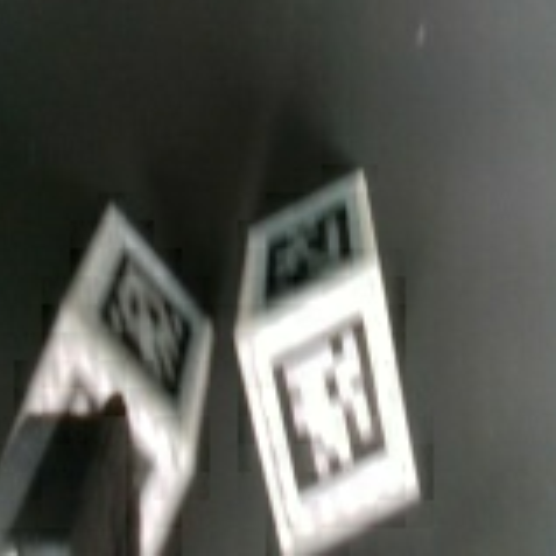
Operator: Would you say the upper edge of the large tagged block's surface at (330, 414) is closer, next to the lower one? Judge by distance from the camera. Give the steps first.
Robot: Normal (right, down, forward): [-0.04, 0.41, -0.91]
Result: yes
